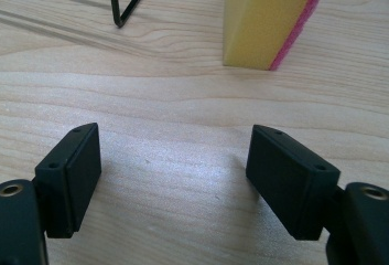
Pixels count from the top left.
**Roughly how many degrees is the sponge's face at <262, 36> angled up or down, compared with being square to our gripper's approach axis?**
down by 45°

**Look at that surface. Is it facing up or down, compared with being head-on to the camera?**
down

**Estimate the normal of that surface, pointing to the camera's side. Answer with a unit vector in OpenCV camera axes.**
(-0.06, 0.88, -0.47)

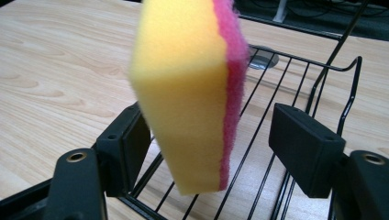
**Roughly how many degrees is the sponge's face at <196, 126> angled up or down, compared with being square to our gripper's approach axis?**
down by 34°

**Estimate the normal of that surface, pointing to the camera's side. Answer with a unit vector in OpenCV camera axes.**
(0.06, 0.79, -0.62)

